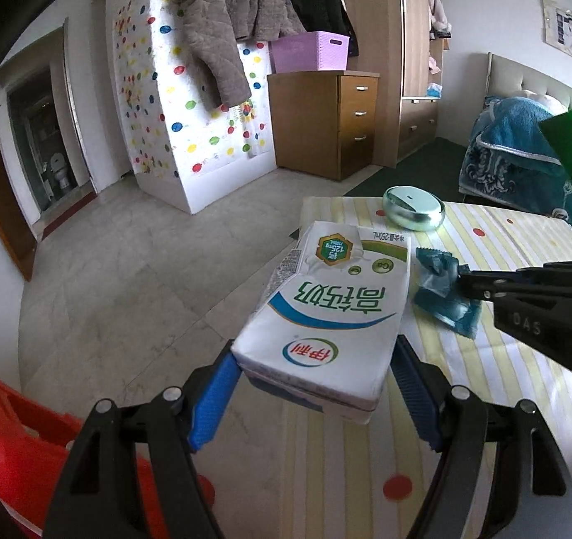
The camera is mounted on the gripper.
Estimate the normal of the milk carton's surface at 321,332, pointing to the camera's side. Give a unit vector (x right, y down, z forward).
[-0.11, -0.83, -0.55]
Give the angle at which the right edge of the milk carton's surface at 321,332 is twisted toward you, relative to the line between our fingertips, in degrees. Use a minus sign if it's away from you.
3
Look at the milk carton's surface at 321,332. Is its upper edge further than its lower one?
Yes
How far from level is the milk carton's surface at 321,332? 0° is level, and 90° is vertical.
10 deg
